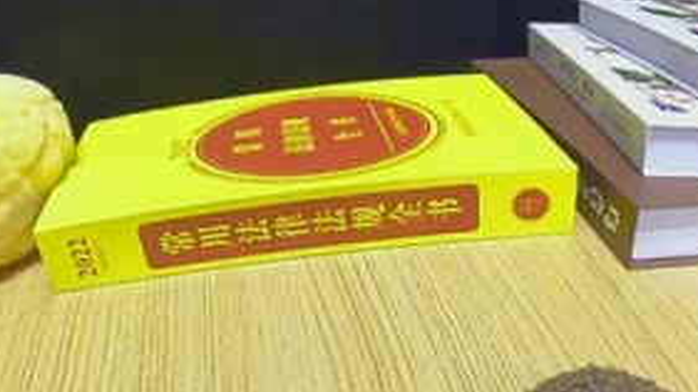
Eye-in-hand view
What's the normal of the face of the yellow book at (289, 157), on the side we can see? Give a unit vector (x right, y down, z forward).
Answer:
x=-0.08, y=-0.89, z=-0.45
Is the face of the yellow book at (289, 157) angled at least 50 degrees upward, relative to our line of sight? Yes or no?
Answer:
yes
